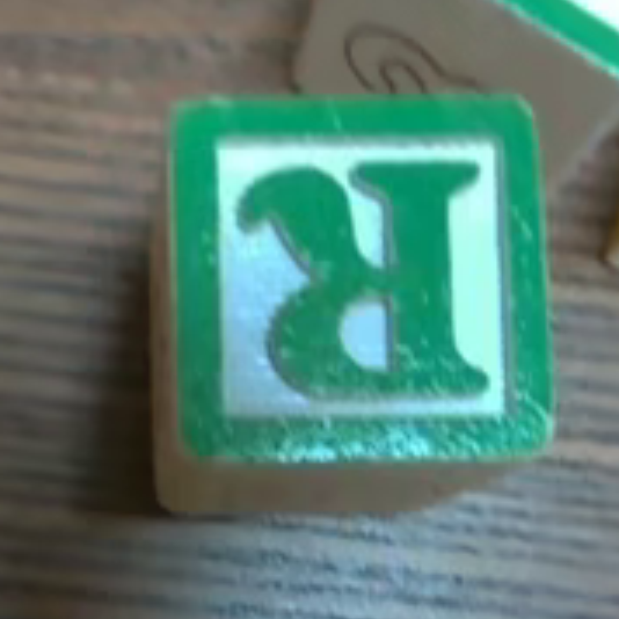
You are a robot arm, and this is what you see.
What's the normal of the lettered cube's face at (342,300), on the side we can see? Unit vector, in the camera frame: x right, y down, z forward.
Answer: x=0.12, y=-0.26, z=-0.96
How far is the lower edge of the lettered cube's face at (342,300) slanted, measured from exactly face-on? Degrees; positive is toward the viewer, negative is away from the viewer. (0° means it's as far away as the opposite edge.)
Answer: 16
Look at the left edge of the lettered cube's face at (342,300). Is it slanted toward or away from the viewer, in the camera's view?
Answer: toward
